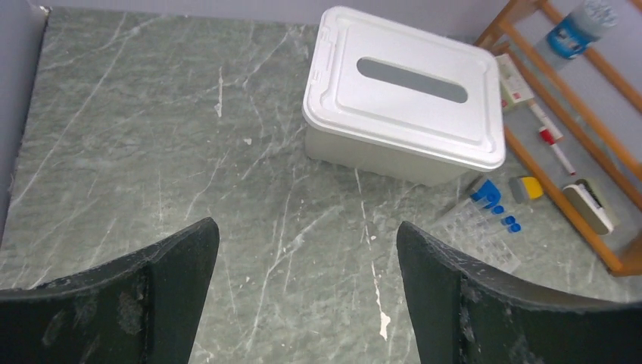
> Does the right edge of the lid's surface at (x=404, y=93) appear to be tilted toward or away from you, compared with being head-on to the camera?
Away
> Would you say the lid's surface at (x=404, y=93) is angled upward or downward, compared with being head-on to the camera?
Up
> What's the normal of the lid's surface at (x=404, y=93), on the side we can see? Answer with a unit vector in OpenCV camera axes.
x=0.19, y=-0.35, z=-0.92
